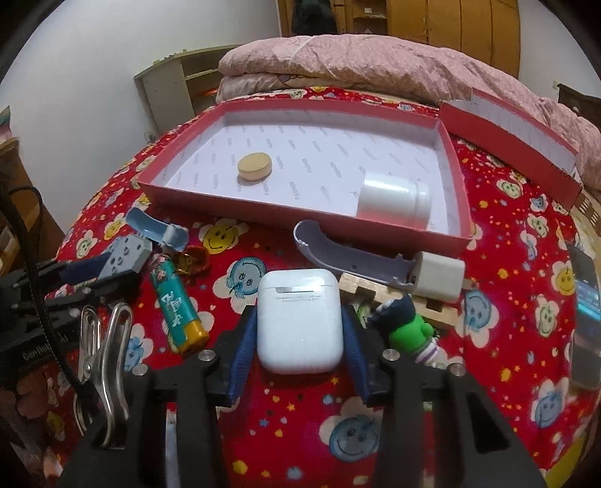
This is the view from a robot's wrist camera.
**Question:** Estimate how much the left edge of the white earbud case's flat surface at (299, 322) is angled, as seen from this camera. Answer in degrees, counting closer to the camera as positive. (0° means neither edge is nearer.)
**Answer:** -2

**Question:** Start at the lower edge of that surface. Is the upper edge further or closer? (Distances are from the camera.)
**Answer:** further

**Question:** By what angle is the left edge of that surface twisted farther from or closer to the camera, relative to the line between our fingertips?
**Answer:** farther from the camera by 2 degrees

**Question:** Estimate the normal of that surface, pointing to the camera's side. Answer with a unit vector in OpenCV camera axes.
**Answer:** [-0.04, -0.48, -0.88]

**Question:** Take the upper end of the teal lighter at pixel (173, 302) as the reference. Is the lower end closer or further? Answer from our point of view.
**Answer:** closer

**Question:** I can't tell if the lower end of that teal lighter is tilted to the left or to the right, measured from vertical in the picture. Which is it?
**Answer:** to the right

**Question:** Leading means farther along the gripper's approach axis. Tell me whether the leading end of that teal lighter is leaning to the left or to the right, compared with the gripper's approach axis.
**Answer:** to the left

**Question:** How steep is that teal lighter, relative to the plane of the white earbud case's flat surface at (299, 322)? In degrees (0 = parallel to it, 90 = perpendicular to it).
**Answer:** 7 degrees

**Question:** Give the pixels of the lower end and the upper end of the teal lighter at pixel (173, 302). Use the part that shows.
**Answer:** (193, 348) and (157, 255)

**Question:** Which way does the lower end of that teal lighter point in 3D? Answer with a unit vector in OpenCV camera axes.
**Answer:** [0.60, 0.62, -0.51]

